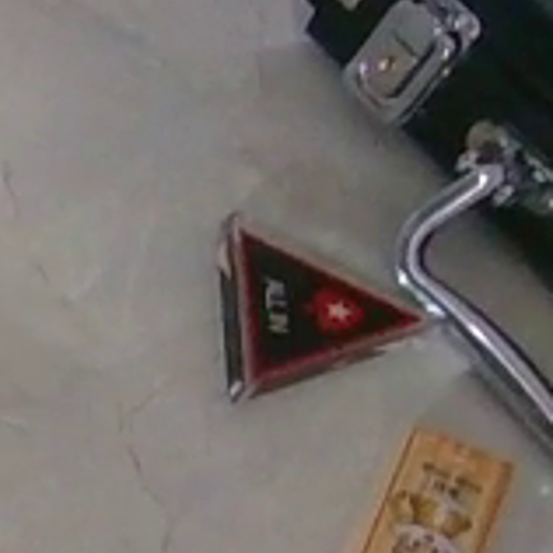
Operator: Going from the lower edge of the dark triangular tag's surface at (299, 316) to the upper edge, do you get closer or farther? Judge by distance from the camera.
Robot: Farther
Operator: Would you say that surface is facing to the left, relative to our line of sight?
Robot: No
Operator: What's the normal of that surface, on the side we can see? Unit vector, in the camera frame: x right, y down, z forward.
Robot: [0.38, -0.60, -0.70]
